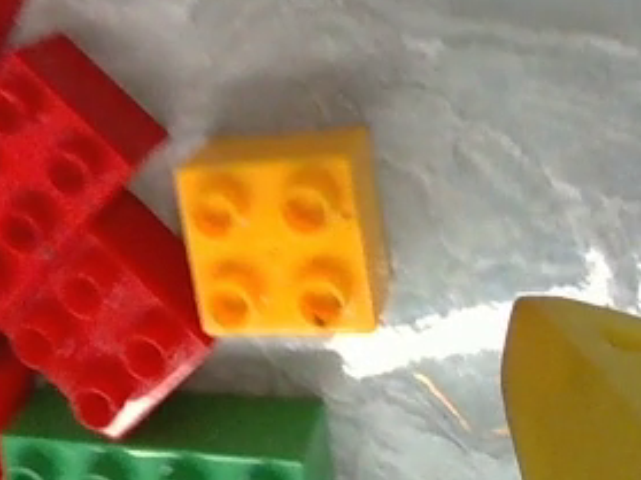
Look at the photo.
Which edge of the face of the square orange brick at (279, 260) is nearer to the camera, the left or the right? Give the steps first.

Normal (right, down, forward): [-0.19, 0.36, -0.91]
Result: right

